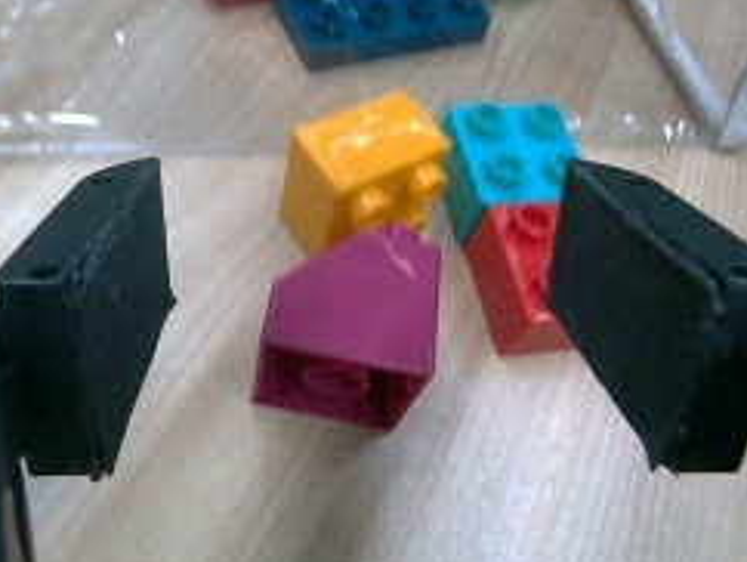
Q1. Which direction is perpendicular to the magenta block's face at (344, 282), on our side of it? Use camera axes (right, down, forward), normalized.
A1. (0.20, -0.46, -0.86)

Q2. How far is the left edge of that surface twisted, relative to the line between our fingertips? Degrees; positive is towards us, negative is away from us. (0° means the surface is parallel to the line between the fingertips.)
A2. 8

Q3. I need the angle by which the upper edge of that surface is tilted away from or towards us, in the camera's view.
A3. 28° away from us

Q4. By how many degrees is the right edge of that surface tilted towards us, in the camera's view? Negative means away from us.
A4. -11

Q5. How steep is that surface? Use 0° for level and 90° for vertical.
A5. 2°

